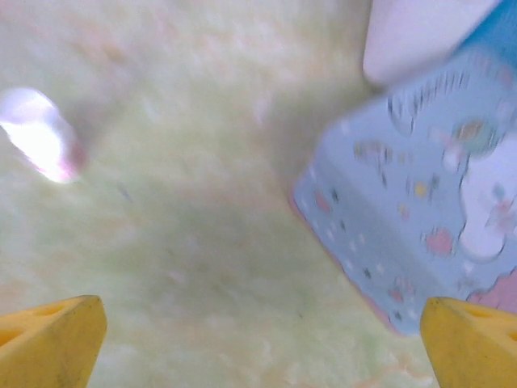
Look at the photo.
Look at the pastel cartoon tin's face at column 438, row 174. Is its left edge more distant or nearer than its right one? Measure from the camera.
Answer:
Nearer.
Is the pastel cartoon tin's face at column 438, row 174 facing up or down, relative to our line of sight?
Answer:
Up.
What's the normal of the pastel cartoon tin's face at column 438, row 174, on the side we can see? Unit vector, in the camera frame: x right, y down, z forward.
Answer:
x=0.18, y=-0.42, z=-0.89
